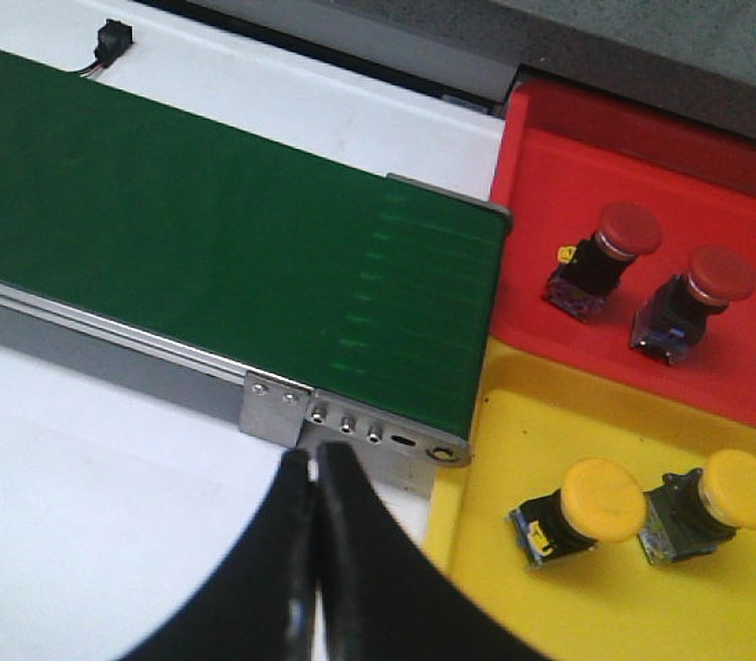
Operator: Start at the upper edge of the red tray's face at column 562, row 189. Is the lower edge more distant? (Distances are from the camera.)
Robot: nope
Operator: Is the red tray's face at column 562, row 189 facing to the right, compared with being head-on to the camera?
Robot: yep
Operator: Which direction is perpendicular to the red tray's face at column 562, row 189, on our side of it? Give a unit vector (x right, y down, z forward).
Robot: (0.21, -0.52, -0.83)
